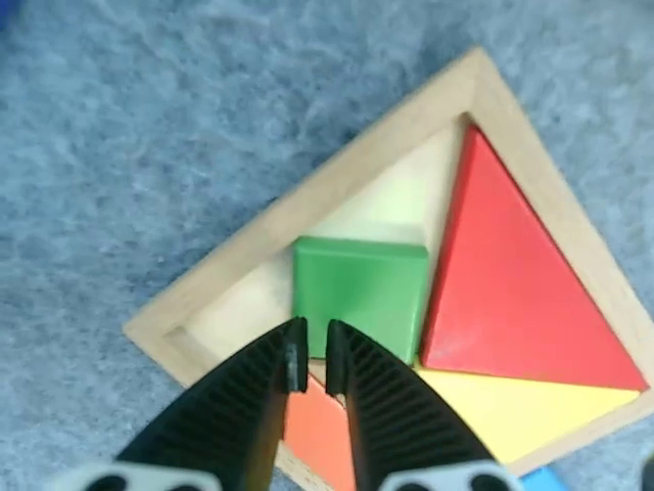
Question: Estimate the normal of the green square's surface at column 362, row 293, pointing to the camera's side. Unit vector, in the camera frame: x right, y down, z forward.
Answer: x=-0.05, y=0.38, z=-0.92

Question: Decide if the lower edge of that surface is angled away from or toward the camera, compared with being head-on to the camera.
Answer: Away

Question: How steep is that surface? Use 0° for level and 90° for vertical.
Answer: 1 degree

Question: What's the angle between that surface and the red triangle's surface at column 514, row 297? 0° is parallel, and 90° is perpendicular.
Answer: 1 degree

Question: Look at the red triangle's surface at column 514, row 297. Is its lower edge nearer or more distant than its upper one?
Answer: More distant

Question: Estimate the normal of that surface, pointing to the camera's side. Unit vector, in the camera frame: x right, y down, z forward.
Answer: x=-0.03, y=0.39, z=-0.92

